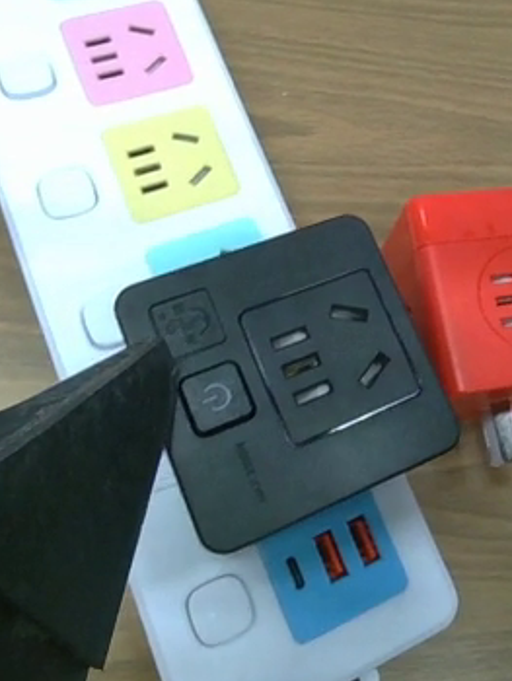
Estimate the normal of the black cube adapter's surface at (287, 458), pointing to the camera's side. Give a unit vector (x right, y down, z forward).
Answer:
[0.05, -0.25, -0.97]
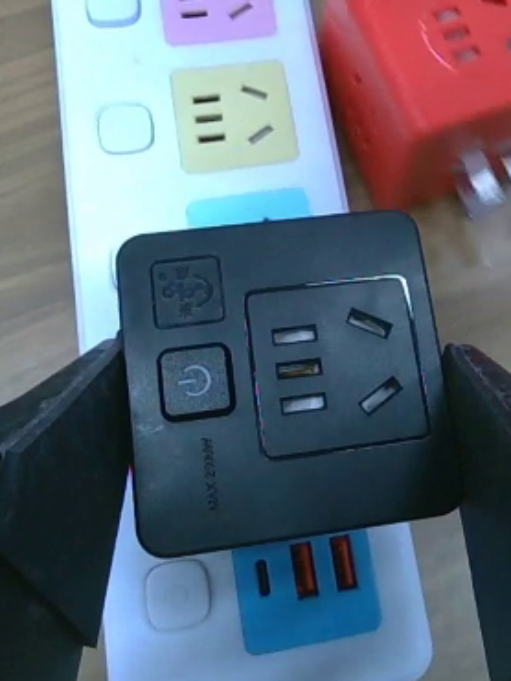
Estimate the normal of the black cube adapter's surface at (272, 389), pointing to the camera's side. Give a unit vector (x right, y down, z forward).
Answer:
[0.01, -0.21, -0.98]
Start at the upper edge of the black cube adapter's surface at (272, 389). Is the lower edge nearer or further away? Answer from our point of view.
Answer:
nearer
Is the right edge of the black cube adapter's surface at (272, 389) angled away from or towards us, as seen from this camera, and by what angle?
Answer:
2 deg away
